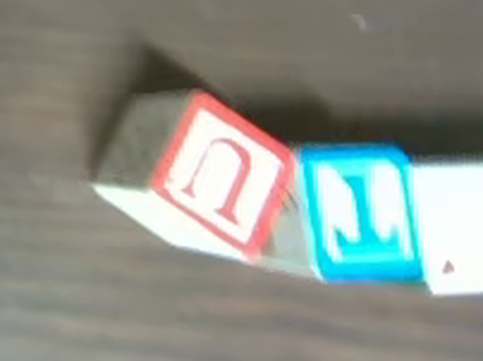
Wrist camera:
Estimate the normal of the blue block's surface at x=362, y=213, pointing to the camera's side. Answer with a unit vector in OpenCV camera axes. (0.61, 0.01, -0.79)
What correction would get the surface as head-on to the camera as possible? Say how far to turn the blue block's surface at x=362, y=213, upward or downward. Turn it 2° up
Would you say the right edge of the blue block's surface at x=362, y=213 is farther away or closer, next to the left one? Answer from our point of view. Farther away
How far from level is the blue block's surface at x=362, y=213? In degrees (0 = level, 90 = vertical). 0°
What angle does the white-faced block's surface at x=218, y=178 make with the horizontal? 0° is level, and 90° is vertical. 2°
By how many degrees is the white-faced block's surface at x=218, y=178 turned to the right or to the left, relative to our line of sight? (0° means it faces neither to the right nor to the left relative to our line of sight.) 34° right
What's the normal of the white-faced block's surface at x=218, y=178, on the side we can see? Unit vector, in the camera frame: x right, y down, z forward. (0.57, 0.02, -0.82)
